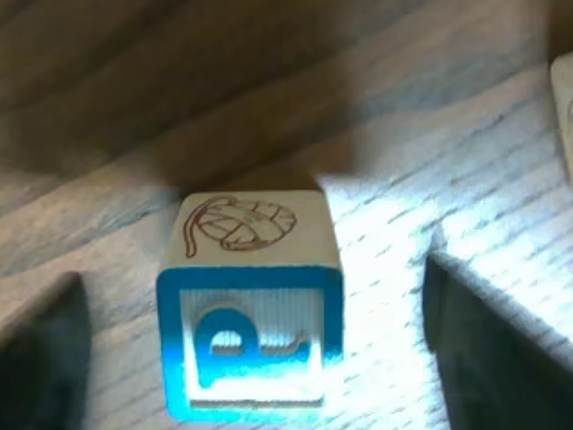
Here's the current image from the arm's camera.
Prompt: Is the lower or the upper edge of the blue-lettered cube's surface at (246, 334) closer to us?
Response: The upper edge.

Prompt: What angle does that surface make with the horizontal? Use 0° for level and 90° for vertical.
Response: 1 degree.

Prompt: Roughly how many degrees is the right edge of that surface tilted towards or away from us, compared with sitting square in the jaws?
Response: 3 degrees towards us.

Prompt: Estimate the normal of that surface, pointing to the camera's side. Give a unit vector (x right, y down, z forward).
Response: [0.01, 0.44, -0.90]

